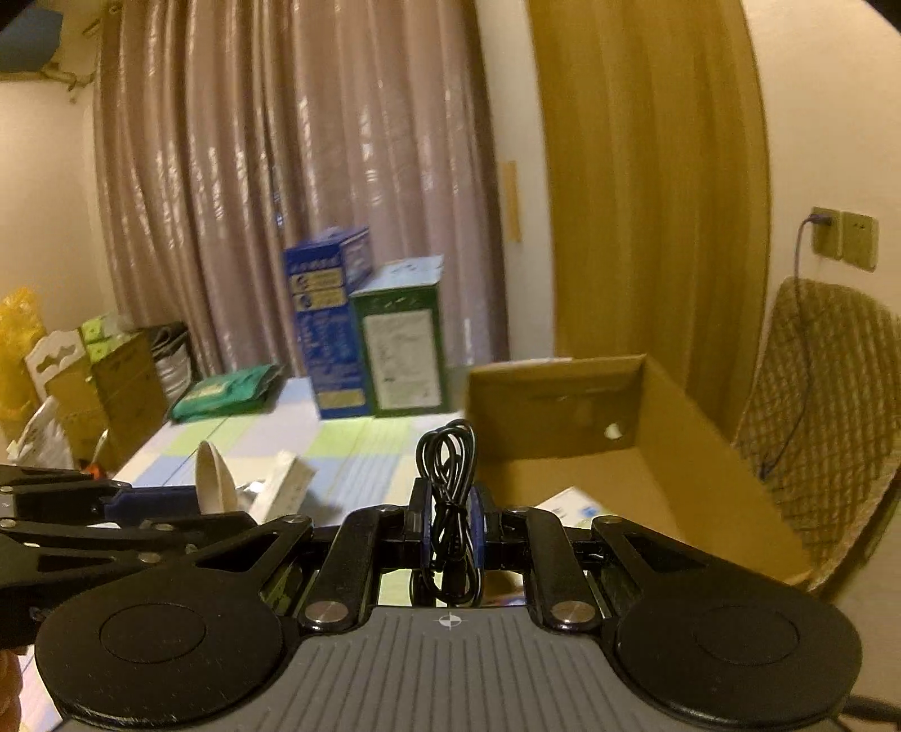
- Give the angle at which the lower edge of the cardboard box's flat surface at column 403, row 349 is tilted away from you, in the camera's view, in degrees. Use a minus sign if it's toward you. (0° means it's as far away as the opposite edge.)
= 21
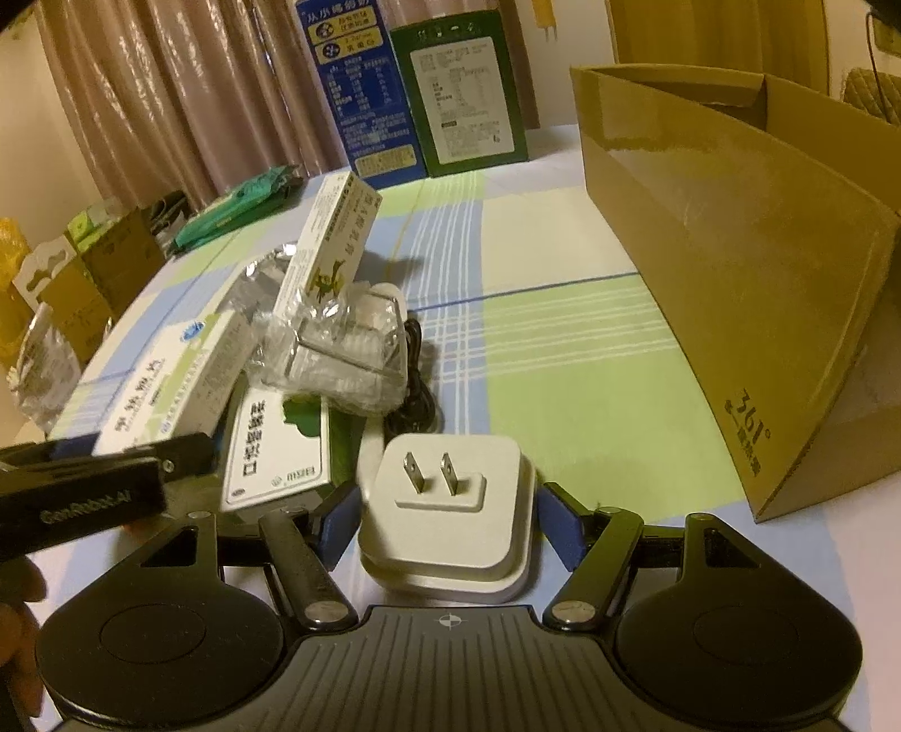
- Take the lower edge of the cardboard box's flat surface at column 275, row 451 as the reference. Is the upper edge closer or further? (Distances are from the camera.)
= Further.
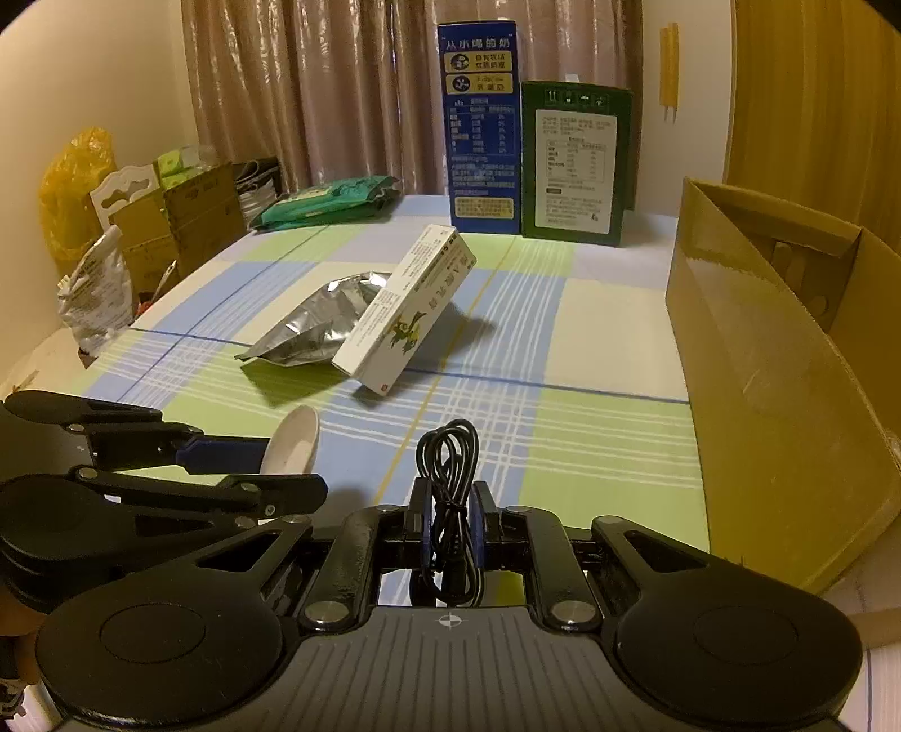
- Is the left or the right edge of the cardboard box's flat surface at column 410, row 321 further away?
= Right.
